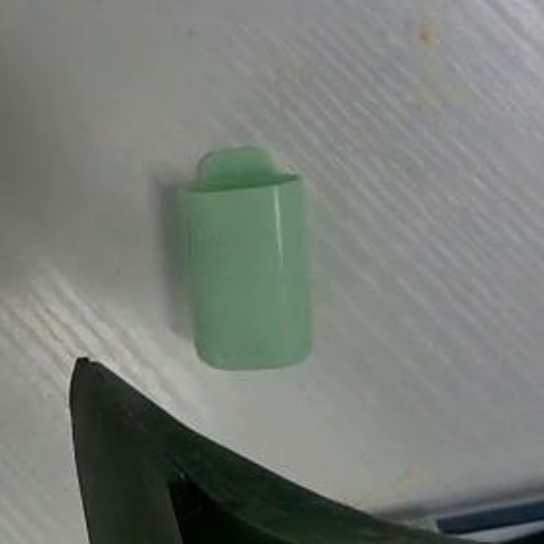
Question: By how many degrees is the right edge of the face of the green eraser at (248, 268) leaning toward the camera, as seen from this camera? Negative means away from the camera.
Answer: -2

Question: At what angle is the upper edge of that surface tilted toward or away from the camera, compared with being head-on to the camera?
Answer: toward by 17 degrees

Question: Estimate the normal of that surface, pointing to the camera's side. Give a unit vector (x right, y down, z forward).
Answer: x=0.06, y=0.30, z=-0.95

